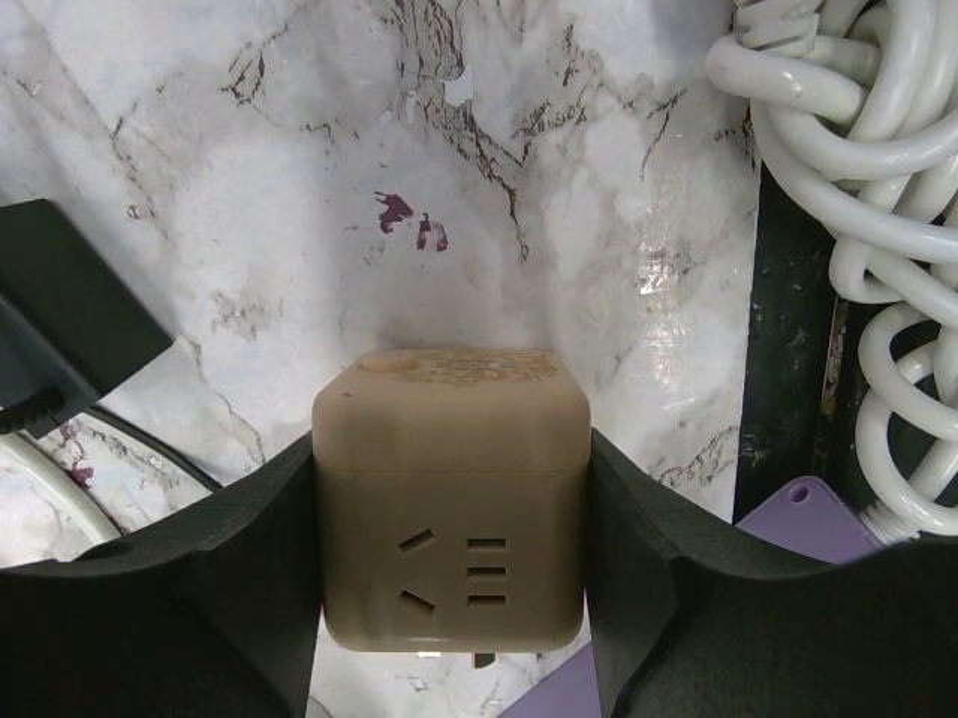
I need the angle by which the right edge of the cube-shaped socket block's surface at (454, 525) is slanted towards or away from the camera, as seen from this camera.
3° towards
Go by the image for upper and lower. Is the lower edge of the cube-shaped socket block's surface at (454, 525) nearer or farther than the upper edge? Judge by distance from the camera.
farther
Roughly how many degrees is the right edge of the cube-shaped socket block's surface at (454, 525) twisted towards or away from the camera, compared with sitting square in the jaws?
0°
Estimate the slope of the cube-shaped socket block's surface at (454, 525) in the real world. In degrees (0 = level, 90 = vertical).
16°
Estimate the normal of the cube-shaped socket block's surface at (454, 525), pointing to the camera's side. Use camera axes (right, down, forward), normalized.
[-0.01, 0.14, -0.99]
